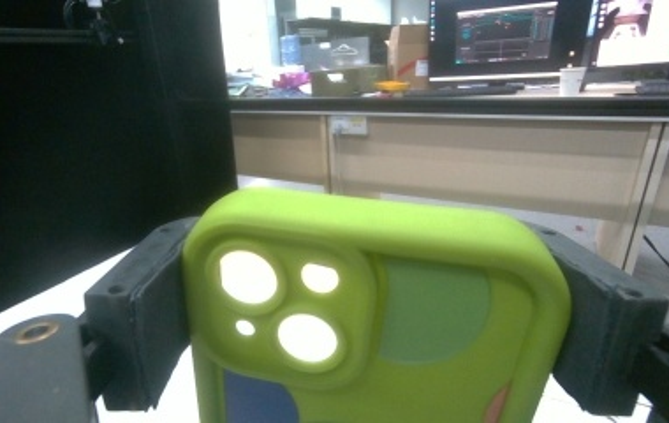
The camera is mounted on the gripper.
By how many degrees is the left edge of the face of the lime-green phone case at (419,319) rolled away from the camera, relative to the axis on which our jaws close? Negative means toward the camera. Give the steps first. Normal (right, down, forward): [-0.08, 0.29, -0.95]
Line between the fingertips: [1.00, 0.01, 0.06]
Result: 8
